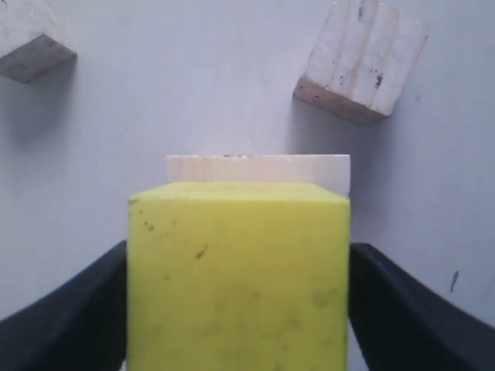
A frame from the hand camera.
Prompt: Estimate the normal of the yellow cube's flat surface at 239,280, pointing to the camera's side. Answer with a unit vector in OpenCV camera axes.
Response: [0.03, -0.04, -1.00]

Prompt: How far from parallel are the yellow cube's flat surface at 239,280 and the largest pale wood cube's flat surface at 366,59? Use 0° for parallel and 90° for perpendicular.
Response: 8°

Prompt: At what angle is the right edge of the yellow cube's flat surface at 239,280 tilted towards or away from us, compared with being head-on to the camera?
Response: 1° away

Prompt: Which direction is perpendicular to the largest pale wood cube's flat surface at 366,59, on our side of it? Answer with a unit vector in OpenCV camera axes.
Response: [0.01, 0.10, -0.99]

